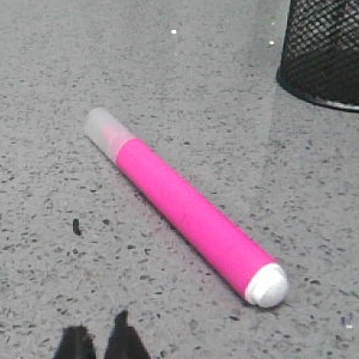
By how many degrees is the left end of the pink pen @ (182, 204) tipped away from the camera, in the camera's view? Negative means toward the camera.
46
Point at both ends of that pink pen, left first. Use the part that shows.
(88, 113) and (282, 300)
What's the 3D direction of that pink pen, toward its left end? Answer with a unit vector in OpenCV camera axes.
[-0.52, -0.47, 0.71]
